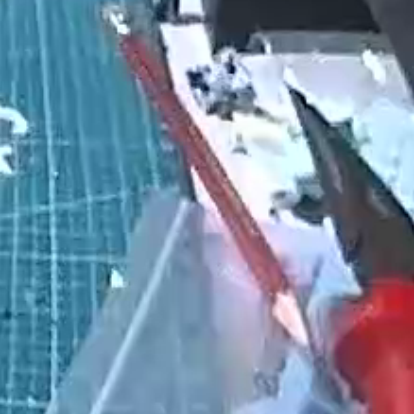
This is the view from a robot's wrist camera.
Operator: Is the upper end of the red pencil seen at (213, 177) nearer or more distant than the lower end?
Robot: more distant
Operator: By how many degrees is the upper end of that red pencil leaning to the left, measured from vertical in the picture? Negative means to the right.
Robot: 30
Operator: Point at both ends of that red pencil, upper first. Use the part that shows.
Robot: (107, 7) and (308, 352)
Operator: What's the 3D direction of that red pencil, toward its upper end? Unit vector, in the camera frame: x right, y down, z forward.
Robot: [-0.35, -0.58, 0.74]
